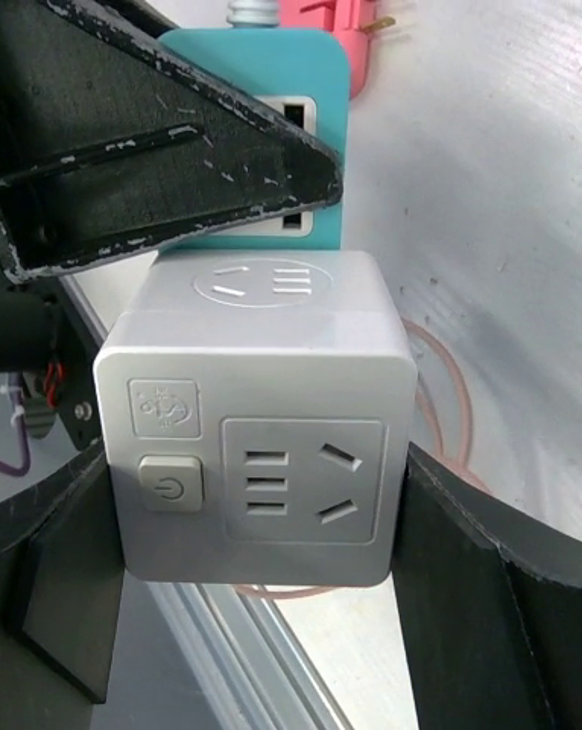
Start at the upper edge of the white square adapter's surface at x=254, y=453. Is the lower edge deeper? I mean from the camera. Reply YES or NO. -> YES
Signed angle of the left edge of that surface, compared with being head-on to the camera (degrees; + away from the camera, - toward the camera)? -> 4
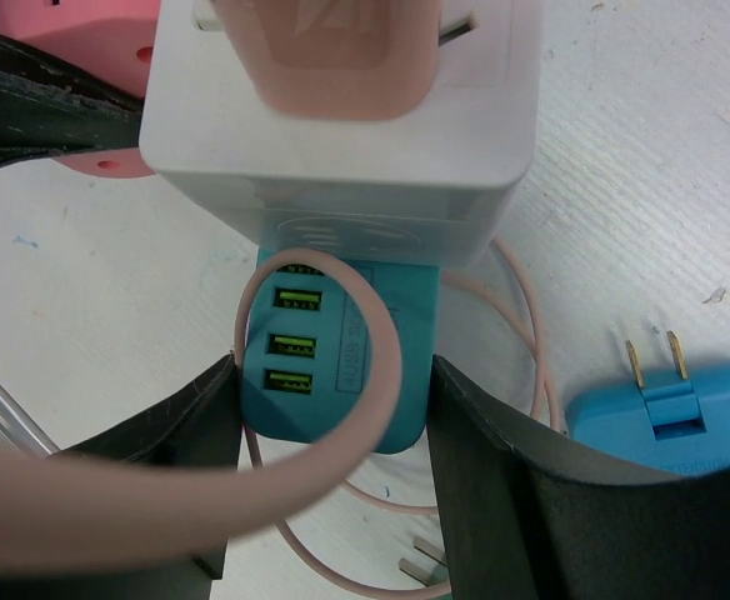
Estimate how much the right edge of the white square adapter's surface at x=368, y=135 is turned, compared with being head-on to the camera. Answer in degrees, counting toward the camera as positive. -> 7
